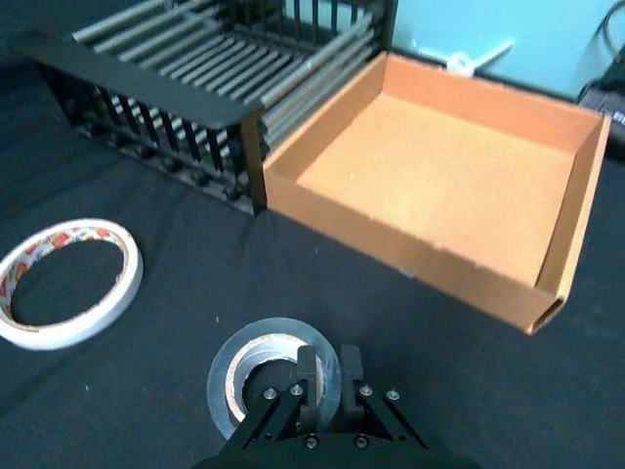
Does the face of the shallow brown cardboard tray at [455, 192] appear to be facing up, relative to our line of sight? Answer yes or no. yes
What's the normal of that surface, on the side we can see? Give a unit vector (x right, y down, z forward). (-0.01, -0.64, -0.77)
